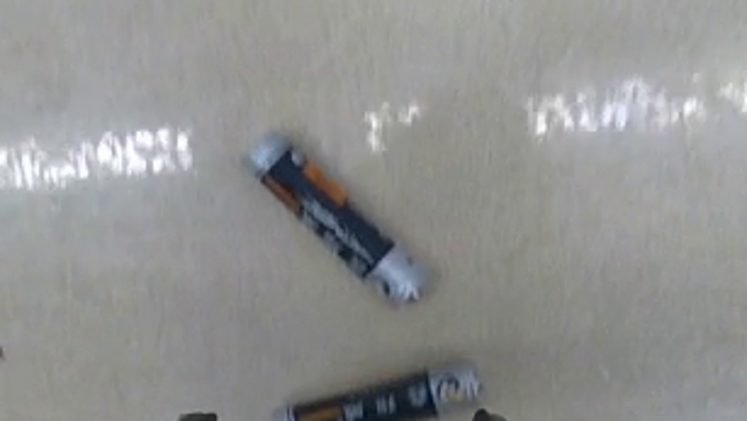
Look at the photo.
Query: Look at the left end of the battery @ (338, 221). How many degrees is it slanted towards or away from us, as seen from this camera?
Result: Away from us by 3°
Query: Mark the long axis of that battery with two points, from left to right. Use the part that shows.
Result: (257, 144) and (417, 298)
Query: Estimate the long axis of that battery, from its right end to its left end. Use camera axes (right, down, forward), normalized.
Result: x=-0.72, y=-0.69, z=0.03
